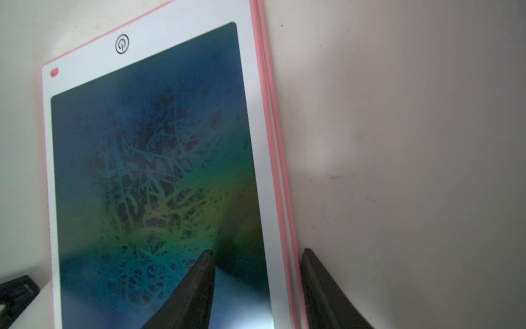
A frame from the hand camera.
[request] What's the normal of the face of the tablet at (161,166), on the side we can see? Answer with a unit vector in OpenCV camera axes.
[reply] (-0.23, 0.02, -0.97)
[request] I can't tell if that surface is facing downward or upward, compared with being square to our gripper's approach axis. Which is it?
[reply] Upward
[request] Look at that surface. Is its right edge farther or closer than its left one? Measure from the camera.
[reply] Closer
